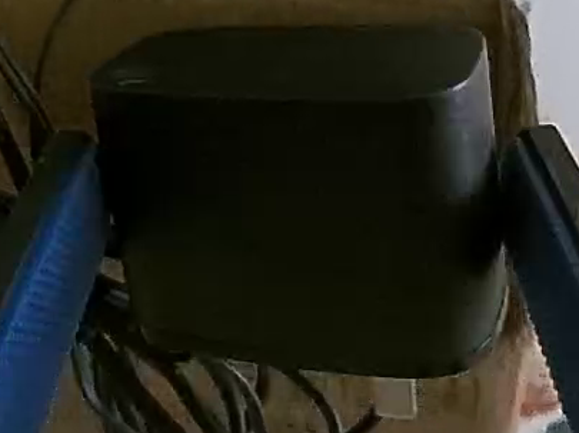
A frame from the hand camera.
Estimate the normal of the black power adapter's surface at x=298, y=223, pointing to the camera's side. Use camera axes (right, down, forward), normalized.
(-0.27, 0.49, -0.83)
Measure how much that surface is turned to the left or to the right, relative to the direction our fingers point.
Left by 15°.
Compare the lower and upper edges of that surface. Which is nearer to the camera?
Upper.
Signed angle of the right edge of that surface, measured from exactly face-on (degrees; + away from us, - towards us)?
-17
